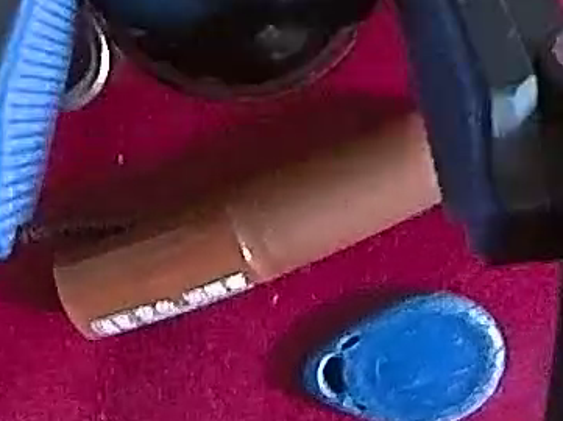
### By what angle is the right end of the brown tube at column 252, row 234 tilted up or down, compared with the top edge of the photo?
up by 24°

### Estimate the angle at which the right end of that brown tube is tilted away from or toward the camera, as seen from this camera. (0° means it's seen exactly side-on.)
toward by 7°

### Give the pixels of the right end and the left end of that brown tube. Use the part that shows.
column 435, row 146 and column 64, row 308

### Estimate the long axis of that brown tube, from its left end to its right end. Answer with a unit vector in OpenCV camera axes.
x=0.90, y=-0.44, z=-0.09

